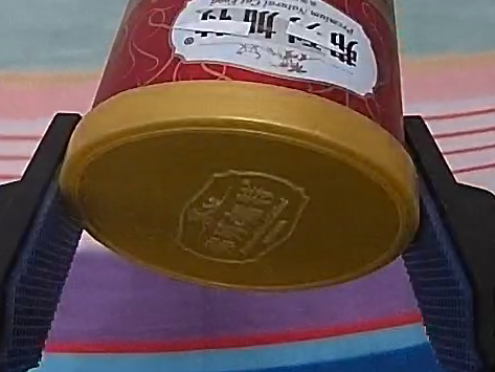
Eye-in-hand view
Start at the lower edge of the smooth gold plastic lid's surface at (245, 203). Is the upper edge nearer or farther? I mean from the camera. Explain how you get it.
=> Normal (right, down, forward): x=-0.10, y=0.83, z=-0.55
Result: nearer
